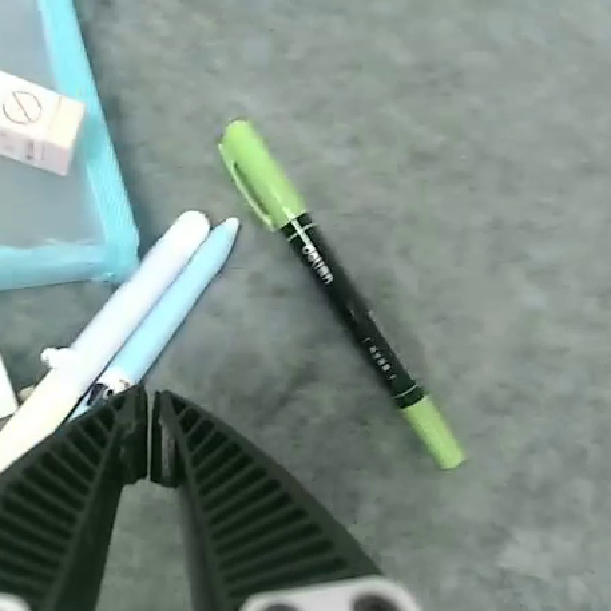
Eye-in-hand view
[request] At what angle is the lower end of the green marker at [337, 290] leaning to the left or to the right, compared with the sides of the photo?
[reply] to the right by 34 deg
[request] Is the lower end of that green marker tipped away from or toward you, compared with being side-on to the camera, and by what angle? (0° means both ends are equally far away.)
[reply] away from me by 2 deg
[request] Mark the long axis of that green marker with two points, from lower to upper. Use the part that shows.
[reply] [456, 465] and [226, 126]
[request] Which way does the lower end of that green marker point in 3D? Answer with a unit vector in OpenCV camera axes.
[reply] x=0.55, y=0.83, z=0.02
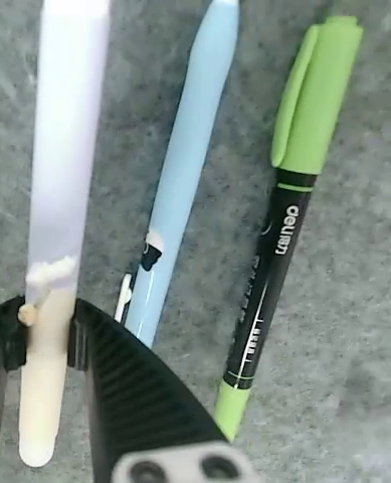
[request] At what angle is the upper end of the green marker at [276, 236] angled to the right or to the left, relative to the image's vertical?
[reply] to the right by 15 deg
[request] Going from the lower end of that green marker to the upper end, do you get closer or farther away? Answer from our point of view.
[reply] closer
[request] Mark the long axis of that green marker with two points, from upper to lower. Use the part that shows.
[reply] [334, 15] and [224, 437]
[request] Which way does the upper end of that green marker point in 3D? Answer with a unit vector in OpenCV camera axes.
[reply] x=0.17, y=-0.93, z=-0.33
